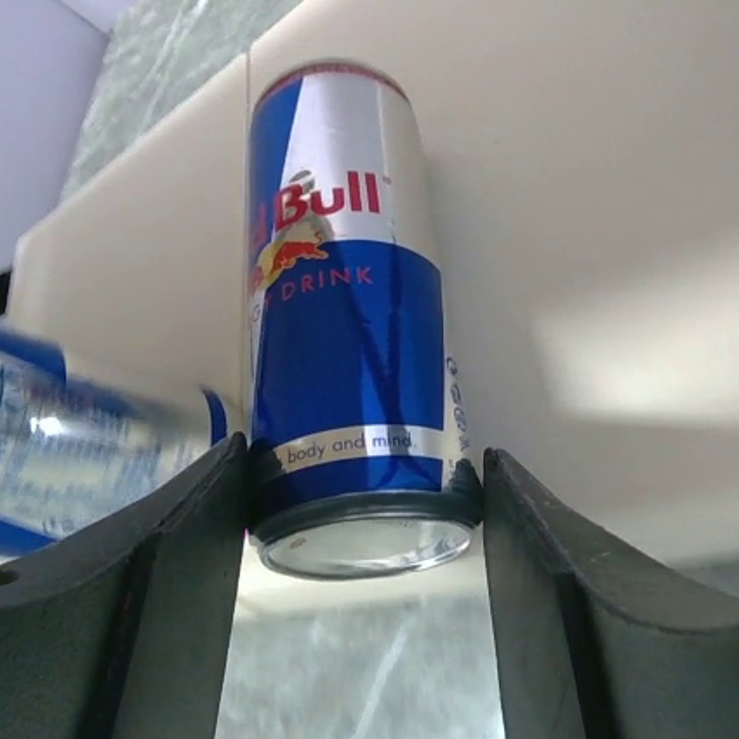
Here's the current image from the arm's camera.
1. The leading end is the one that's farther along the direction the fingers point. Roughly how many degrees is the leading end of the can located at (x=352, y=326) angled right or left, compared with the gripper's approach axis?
left by 8°
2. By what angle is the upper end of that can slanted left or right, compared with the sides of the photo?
left by 6°
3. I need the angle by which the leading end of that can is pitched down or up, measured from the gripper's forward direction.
up by 15°
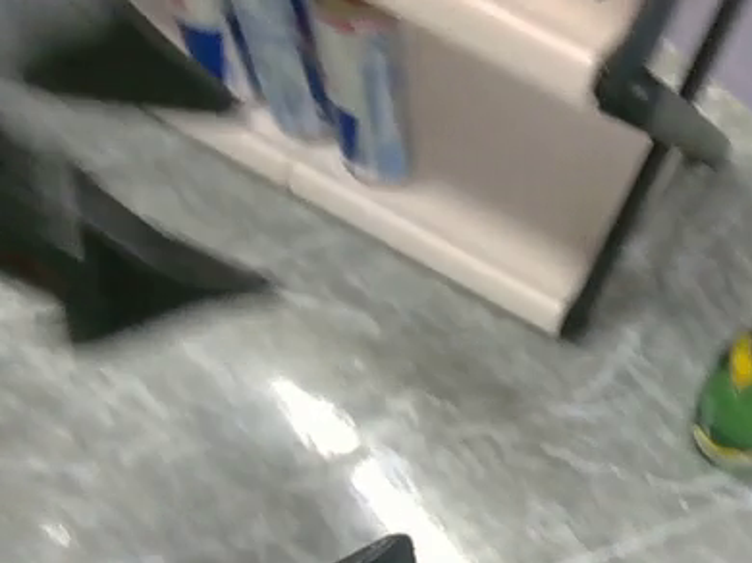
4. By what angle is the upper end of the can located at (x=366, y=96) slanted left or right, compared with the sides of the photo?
left by 7°
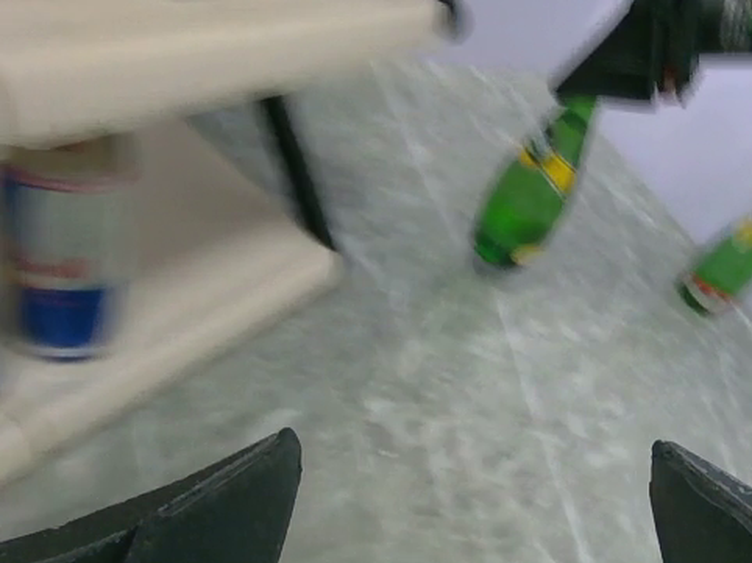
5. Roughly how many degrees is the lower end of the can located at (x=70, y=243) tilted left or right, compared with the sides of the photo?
left by 5°
